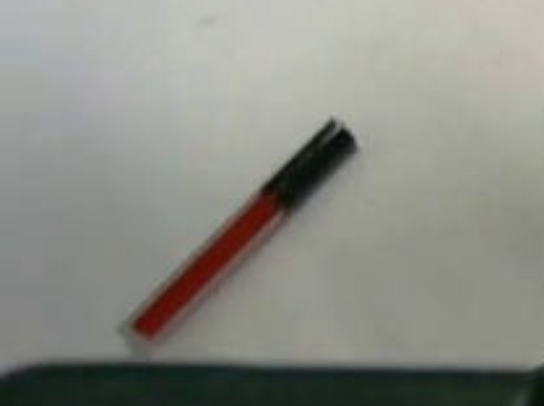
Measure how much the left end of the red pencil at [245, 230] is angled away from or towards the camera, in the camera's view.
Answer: Towards the camera by 1 degree.
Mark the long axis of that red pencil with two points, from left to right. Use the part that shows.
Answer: [130, 340] and [347, 132]
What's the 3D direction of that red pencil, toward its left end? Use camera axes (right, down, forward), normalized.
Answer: (-0.68, 0.73, -0.05)
